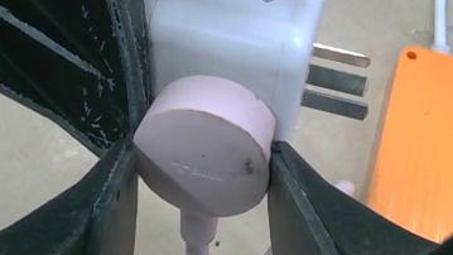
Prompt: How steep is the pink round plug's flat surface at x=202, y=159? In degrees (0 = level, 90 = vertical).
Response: 63 degrees

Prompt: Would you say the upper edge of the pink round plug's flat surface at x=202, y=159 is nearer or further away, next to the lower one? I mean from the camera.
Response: Nearer

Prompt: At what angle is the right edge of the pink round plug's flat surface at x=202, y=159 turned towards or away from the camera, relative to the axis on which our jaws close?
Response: Towards by 12 degrees

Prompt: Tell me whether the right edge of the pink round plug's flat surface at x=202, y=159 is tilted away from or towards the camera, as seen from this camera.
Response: Towards

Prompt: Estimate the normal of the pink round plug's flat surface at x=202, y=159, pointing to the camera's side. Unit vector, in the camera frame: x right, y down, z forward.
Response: x=-0.18, y=0.60, z=-0.78

